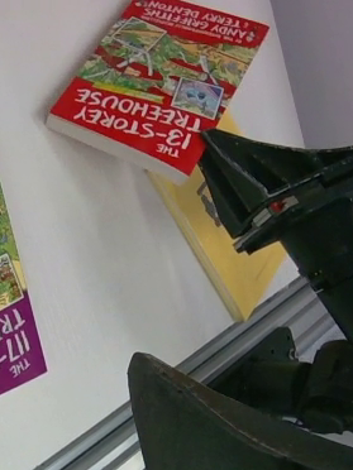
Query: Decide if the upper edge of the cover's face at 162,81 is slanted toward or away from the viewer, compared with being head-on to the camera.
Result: away from the viewer
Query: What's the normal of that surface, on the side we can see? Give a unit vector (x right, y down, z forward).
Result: [0.26, -0.56, -0.79]
